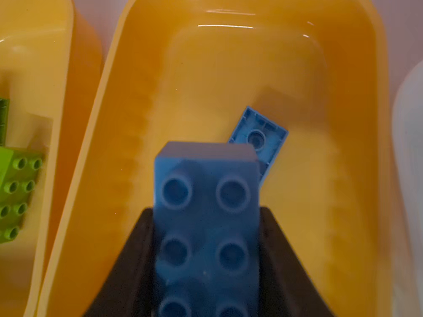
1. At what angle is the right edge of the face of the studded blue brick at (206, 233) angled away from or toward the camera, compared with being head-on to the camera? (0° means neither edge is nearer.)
7 degrees toward the camera.
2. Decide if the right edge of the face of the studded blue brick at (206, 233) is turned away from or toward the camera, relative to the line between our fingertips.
Toward the camera.
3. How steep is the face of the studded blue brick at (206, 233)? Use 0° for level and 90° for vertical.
17 degrees.
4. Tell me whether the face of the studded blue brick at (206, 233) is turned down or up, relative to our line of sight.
Down.
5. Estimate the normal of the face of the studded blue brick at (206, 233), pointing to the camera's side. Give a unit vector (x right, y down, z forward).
(-0.10, 0.22, -0.97)
